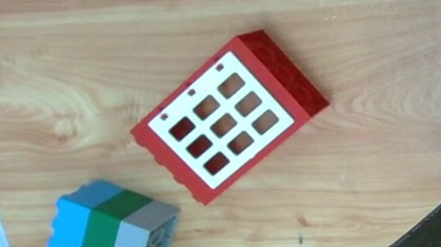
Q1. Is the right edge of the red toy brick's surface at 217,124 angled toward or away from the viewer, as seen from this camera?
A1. Toward

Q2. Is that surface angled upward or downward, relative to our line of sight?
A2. Down

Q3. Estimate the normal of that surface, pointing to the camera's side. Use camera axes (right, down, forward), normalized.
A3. x=-0.49, y=0.29, z=-0.82

